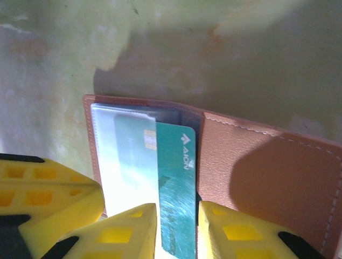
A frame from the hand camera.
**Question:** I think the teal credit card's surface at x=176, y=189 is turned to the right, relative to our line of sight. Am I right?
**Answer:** nope

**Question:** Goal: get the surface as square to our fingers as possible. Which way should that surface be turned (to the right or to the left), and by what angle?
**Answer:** turn it 33 deg to the right

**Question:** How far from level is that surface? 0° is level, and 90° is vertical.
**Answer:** 1 deg

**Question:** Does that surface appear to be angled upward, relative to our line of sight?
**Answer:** nope

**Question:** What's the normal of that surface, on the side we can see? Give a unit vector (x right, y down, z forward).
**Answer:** x=-0.56, y=0.29, z=-0.78

